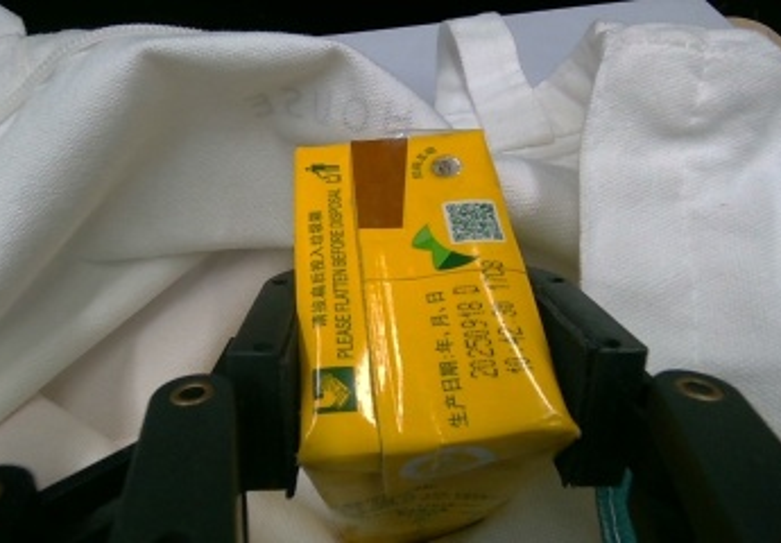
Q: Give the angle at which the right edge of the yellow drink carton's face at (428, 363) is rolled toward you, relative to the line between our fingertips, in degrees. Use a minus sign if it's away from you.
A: 4
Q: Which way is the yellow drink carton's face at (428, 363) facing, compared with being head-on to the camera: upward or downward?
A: up
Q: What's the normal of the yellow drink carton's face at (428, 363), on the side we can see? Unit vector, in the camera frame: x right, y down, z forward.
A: [-0.02, -0.36, -0.93]
